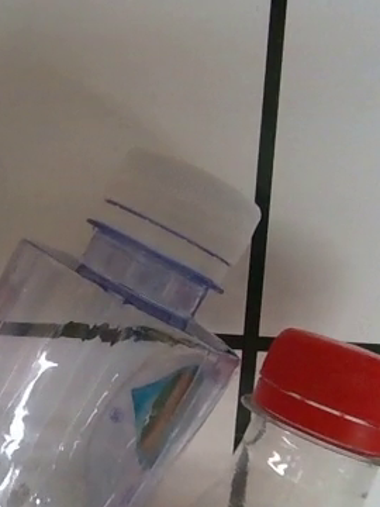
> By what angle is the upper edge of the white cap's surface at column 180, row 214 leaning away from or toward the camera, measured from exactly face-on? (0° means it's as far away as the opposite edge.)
away from the camera by 6 deg
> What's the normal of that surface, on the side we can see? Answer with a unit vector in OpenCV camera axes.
x=0.02, y=-0.04, z=-1.00
